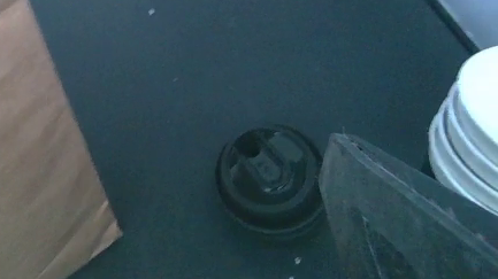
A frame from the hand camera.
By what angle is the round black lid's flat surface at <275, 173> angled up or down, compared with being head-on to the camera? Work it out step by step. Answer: Normal (right, down, forward): (-0.11, -0.47, -0.88)
Result: up by 24 deg
